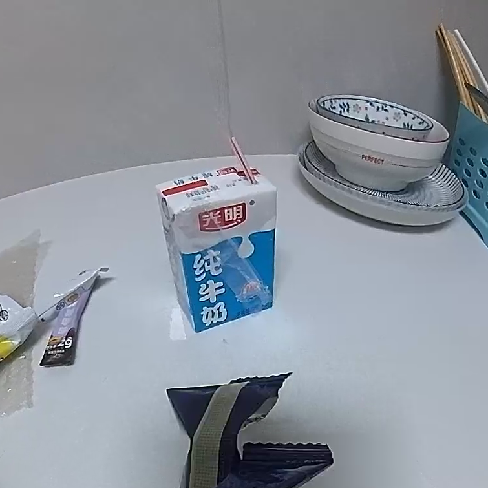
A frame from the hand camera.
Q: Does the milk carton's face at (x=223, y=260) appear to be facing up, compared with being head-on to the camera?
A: no
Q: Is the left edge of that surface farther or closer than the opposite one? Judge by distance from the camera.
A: closer
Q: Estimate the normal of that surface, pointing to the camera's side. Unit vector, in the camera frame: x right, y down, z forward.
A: (0.42, 0.54, -0.73)
